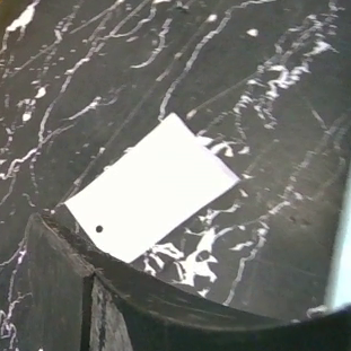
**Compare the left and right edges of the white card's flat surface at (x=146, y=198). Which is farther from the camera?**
left

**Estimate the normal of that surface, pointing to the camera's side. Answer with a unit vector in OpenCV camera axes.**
(-0.19, -0.07, -0.98)

